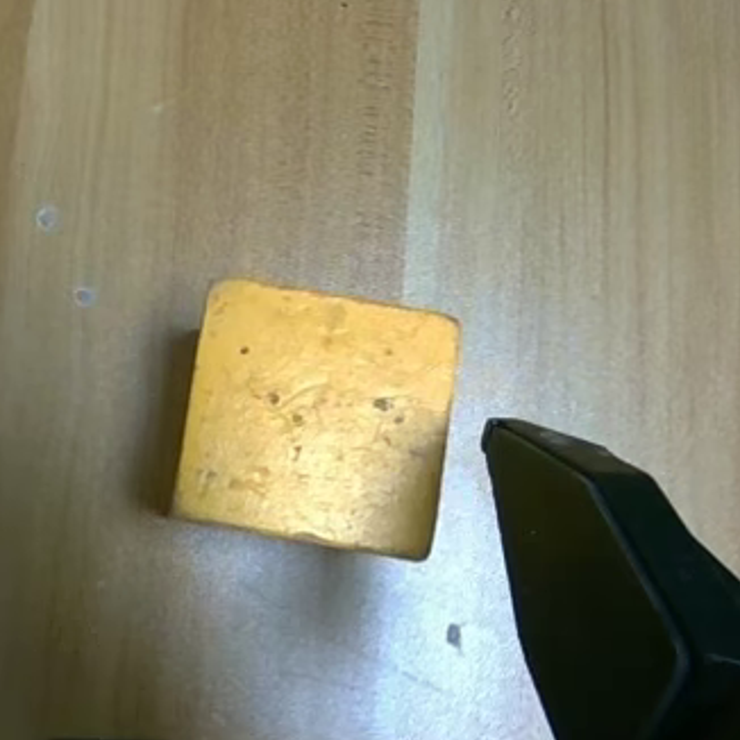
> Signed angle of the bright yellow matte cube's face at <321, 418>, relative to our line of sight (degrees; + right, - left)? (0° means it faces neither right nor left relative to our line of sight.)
10
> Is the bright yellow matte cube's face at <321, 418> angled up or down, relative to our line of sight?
up
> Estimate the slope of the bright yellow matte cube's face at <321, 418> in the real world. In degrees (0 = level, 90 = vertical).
1 degree
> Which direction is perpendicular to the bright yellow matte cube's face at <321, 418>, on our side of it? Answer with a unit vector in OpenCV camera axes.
[0.21, -0.19, -0.96]
